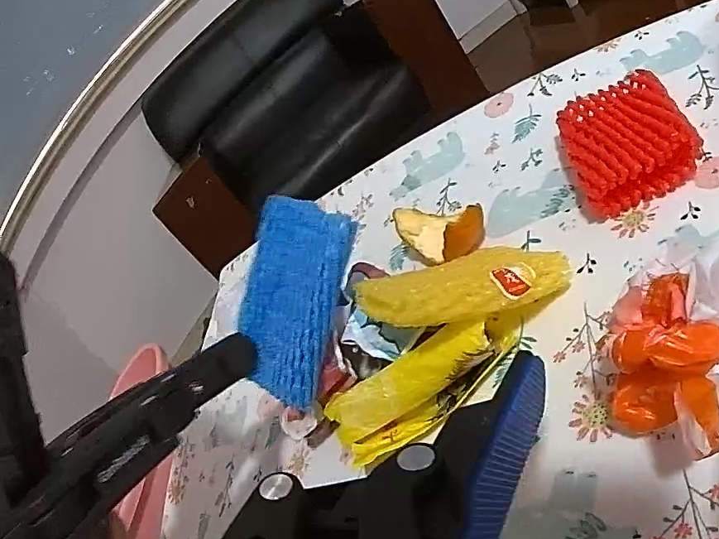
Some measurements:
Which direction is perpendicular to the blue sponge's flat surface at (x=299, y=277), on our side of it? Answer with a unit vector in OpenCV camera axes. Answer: [-0.47, -0.21, -0.86]
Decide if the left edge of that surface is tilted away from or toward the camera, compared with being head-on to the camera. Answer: away
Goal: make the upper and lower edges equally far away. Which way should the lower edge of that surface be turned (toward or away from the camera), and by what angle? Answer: turn it away from the camera by 14 degrees
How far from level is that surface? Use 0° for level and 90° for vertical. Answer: 36 degrees
